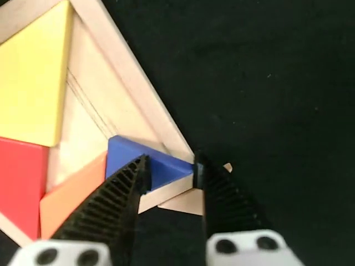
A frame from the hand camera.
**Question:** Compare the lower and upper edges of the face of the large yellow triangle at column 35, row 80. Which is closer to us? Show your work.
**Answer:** Normal (right, down, forward): x=0.07, y=0.41, z=-0.91
Result: The upper edge

